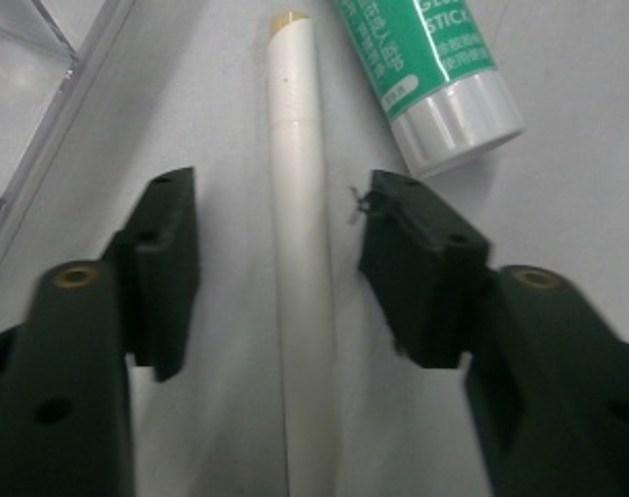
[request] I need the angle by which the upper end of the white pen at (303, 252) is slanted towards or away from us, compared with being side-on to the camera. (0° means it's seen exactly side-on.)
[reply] 6° away from us
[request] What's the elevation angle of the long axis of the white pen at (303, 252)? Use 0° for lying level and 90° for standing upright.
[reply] 1°
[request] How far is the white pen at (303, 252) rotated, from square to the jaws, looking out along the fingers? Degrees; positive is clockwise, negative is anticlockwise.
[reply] -3
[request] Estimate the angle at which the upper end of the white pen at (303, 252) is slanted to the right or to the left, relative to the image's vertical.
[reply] 3° to the left
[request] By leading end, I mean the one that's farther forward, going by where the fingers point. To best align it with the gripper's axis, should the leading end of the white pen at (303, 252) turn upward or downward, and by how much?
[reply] Turn it 67° downward
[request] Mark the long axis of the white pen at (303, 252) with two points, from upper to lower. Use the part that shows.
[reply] (289, 13) and (317, 496)
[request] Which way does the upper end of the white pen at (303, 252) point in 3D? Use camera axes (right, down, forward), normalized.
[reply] (-0.06, -0.99, 0.09)
